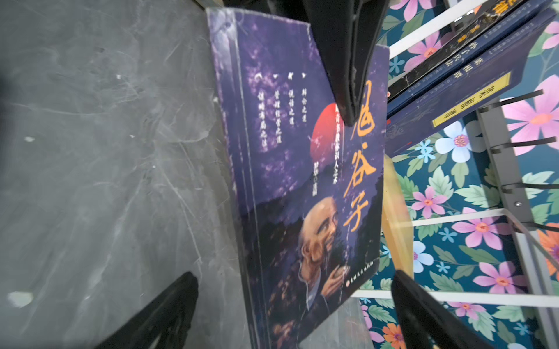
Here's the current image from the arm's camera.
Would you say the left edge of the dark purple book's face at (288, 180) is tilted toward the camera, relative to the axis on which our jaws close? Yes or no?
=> Yes.
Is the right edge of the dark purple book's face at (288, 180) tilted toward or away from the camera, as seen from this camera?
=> Away from the camera.
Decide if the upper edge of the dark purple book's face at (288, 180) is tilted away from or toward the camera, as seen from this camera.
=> Toward the camera.
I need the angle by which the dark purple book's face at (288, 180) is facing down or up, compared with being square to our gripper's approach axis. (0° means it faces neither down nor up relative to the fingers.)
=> 8° up.
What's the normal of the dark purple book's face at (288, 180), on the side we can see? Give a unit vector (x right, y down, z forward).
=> (0.61, 0.27, -0.75)
